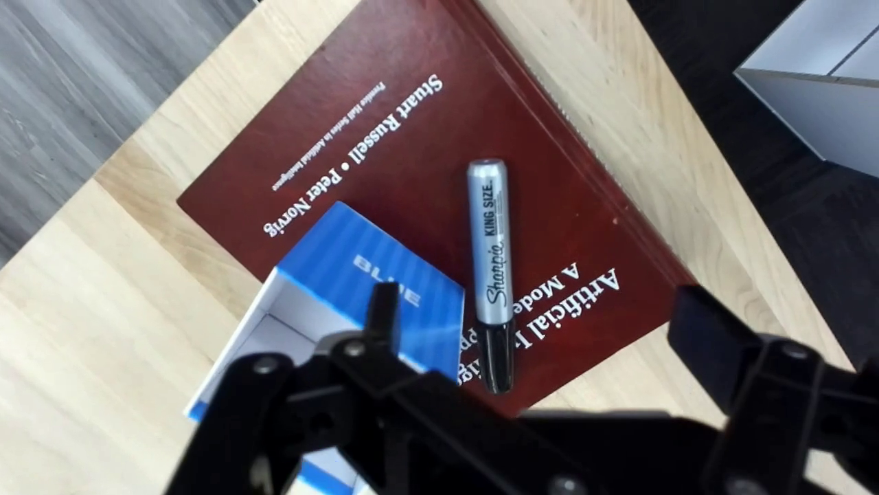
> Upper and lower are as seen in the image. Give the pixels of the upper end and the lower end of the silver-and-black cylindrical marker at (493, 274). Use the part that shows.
(488, 159) and (498, 393)
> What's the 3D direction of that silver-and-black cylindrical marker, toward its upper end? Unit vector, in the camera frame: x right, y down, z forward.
x=-0.08, y=-0.93, z=-0.37
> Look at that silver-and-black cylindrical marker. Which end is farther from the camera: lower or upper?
The lower end.
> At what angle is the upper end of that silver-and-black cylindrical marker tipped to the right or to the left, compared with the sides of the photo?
3° to the left.
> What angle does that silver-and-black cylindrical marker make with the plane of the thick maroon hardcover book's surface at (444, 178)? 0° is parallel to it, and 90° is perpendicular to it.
1°.
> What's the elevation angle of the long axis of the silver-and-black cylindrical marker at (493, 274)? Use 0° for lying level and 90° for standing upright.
1°.
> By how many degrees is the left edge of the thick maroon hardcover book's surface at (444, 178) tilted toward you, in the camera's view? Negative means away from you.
-5
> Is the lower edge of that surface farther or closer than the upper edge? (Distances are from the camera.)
Farther.
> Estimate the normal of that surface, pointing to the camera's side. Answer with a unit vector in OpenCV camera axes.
x=-0.10, y=0.36, z=-0.93
